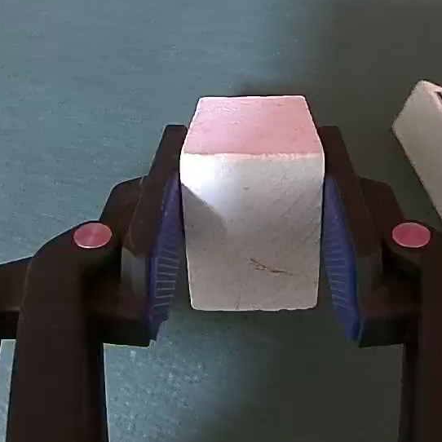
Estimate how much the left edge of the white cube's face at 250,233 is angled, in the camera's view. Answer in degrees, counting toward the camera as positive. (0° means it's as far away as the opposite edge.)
-2

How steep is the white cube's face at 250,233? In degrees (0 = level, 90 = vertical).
52 deg.

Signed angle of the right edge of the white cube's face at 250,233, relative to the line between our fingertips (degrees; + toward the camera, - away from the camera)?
2

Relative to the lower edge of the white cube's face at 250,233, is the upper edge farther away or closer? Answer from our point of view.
Closer.

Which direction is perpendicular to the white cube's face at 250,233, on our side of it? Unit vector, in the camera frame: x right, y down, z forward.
[-0.08, 0.56, -0.82]

